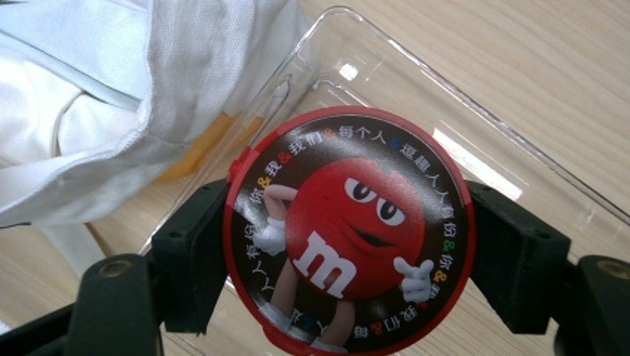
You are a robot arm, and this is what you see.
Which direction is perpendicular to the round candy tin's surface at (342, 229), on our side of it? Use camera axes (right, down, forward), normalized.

[-0.05, -0.02, -1.00]

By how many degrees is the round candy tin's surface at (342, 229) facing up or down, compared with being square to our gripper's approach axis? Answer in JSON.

{"direction": "up", "degrees": 19}

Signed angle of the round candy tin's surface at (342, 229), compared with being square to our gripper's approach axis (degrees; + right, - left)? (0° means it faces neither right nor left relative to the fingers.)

-4

